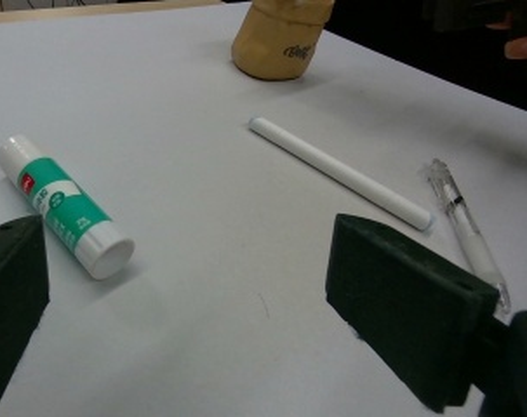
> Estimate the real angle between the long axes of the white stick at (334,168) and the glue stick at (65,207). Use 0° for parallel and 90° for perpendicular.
3°
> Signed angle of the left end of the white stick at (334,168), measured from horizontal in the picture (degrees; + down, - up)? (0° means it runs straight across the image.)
-30
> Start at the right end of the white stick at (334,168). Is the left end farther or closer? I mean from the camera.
farther
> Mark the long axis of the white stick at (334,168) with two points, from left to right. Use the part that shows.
(251,120) and (430,224)
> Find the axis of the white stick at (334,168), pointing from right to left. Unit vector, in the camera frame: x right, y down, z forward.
[-0.78, -0.57, 0.27]
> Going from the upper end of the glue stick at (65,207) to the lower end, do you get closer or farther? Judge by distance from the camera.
closer
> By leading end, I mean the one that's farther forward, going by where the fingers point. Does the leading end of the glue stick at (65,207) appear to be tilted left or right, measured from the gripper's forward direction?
left
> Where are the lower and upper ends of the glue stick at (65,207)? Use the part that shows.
(119,269) and (6,140)
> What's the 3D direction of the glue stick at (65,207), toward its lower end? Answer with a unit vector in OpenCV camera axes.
[0.75, 0.61, -0.27]
